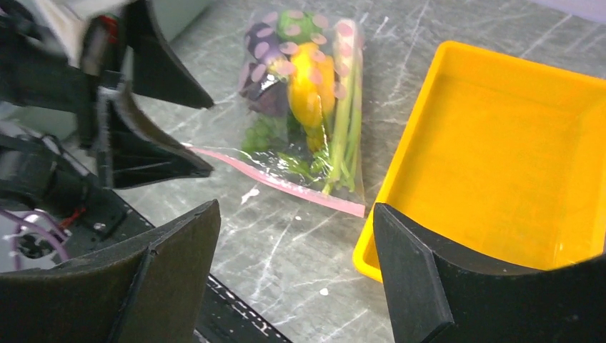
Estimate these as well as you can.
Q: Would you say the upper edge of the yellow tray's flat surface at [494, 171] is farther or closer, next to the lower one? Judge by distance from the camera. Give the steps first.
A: Normal (right, down, forward): (-0.13, -0.38, -0.92)
Result: farther
